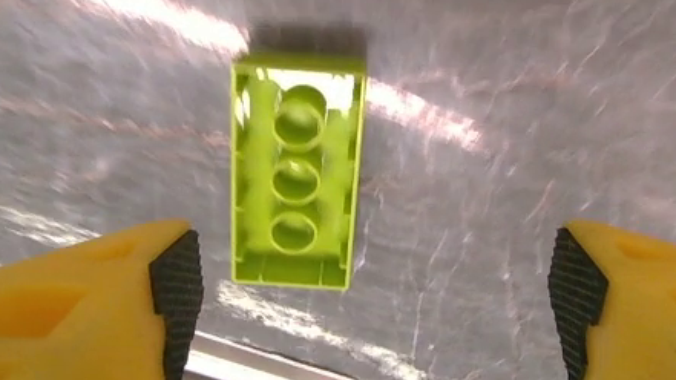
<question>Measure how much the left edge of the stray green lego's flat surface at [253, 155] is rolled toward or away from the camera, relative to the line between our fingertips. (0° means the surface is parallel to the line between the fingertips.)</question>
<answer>2° toward</answer>
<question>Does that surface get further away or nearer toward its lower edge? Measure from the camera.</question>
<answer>further away</answer>
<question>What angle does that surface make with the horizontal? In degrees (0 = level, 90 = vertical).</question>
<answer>2°</answer>
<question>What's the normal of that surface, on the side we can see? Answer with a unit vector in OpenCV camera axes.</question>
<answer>[-0.02, 0.59, -0.81]</answer>
